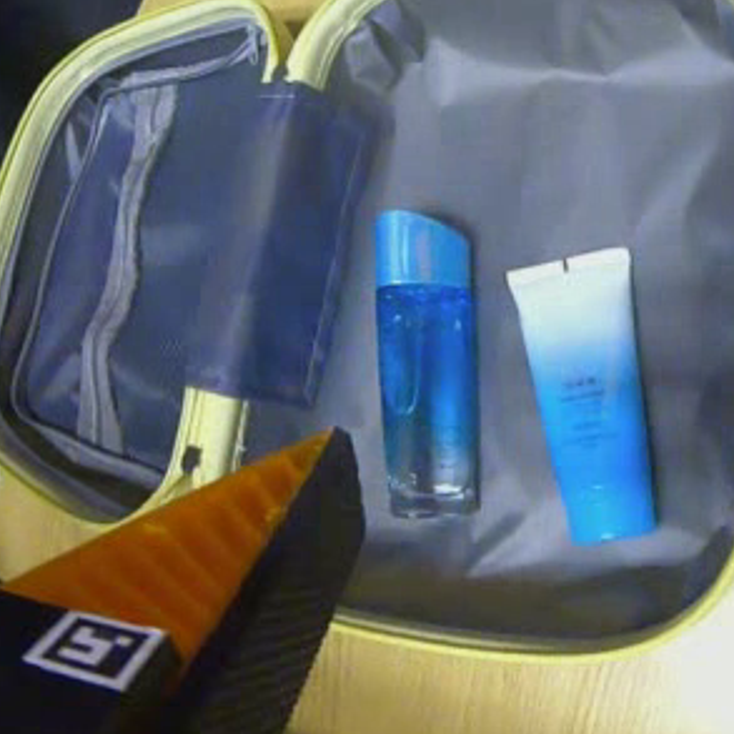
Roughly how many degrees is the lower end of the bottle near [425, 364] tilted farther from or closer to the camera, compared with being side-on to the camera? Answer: closer by 2 degrees
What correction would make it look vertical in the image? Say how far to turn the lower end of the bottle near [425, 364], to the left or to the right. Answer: turn it left by 2 degrees
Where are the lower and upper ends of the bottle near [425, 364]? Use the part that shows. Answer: [432, 516] and [422, 211]
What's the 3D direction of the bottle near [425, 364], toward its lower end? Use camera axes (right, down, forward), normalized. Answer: x=0.01, y=1.00, z=-0.03
